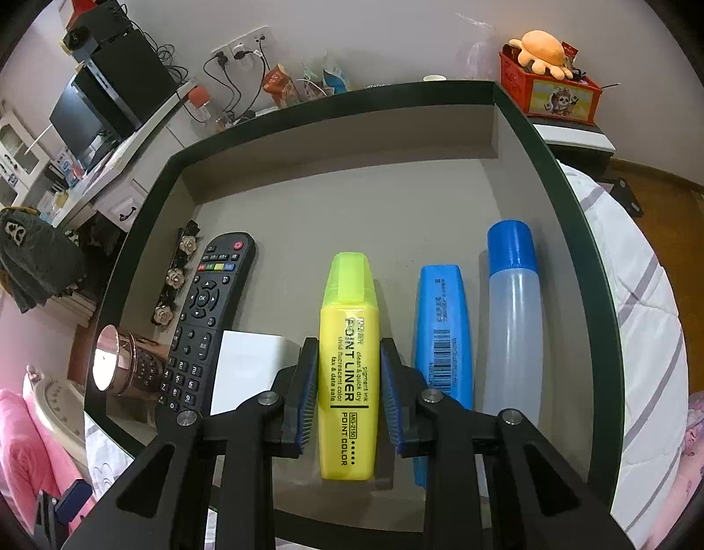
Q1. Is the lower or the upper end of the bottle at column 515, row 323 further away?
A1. the upper end

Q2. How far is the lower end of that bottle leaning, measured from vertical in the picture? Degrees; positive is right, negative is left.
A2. 1

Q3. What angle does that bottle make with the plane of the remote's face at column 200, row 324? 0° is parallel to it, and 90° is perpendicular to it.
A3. 7 deg

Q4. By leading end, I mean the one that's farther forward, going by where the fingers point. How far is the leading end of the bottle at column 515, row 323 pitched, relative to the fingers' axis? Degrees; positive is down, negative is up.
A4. -56

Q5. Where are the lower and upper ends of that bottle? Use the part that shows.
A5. column 509, row 426 and column 505, row 220

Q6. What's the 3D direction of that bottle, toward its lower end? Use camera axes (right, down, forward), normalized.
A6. (-0.12, 0.93, -0.35)

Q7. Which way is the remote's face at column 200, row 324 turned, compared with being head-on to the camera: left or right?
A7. left

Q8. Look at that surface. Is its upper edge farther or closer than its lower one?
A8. farther

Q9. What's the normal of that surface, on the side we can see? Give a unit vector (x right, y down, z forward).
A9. (-0.25, -0.47, -0.84)

